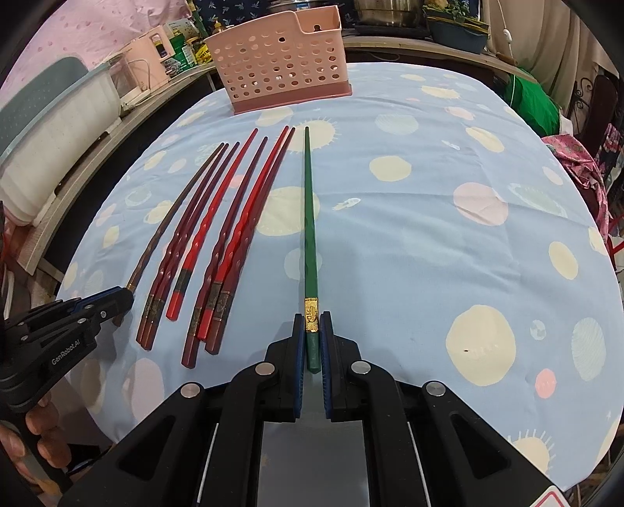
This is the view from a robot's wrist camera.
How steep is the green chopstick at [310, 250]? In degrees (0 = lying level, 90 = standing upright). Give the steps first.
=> Ends: upper [307, 126]; lower [313, 373]
Axis, lower to upper (right, down, forward): (-0.03, -0.81, 0.58)
Up: (-0.19, -0.54, -0.82)
Result: 2°.
